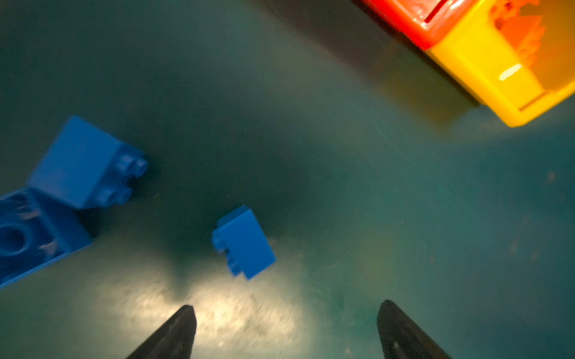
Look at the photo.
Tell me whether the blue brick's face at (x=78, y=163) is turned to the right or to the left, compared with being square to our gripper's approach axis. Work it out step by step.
Normal (right, down, forward): (0.33, -0.02, -0.94)
Fingers: (-0.03, -0.39, 0.92)
Result: Right.
